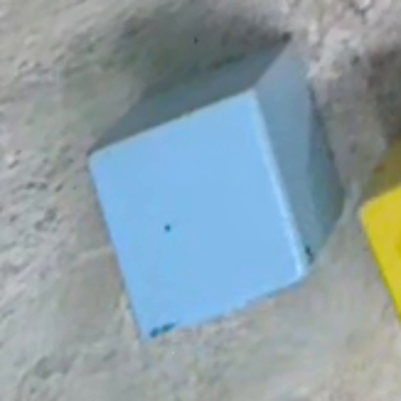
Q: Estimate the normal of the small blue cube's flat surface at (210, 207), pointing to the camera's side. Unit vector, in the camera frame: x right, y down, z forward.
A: [-0.25, 0.33, -0.91]
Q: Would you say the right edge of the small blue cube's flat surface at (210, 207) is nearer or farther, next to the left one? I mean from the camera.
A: nearer
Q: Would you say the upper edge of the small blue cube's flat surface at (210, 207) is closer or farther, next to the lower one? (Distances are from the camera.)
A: closer
